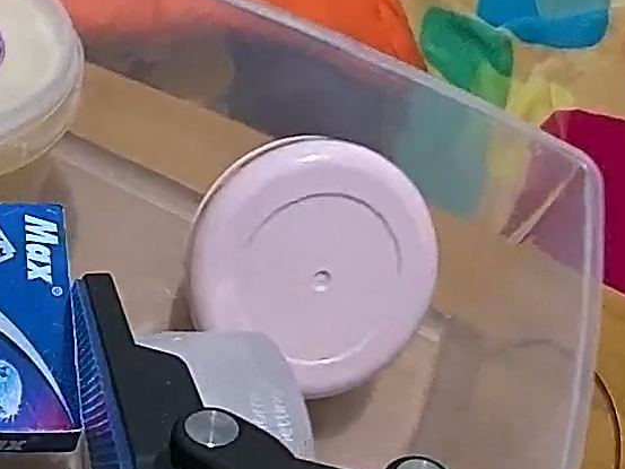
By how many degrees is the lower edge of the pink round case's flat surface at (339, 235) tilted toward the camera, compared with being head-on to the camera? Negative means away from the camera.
-8

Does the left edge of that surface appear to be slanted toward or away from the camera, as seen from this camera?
toward the camera

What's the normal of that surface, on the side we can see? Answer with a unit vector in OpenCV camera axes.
[0.21, 0.13, -0.97]

